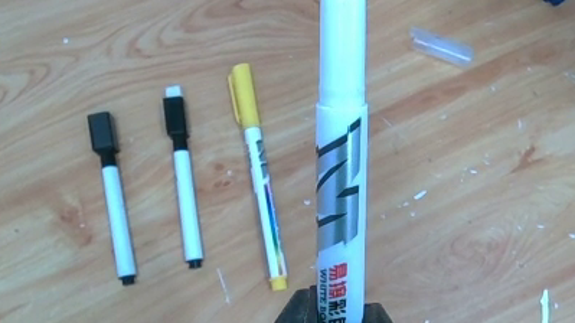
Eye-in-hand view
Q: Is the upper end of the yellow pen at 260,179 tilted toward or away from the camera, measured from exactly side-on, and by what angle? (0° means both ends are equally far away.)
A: away from the camera by 17 degrees
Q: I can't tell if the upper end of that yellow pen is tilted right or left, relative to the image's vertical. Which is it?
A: left
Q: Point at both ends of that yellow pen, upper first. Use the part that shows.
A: 238,64 and 282,289
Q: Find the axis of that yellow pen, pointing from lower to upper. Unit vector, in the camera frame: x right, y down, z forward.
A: (-0.19, -0.93, 0.31)
